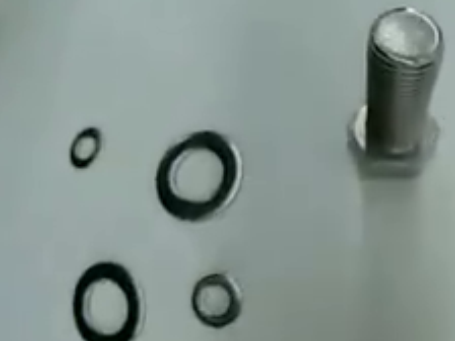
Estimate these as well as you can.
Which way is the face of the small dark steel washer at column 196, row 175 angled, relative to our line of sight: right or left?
Left.
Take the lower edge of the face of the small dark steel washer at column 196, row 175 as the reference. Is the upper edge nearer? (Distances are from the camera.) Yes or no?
No.
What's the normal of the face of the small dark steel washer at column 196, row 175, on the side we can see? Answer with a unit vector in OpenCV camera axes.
[-0.30, -0.33, -0.90]
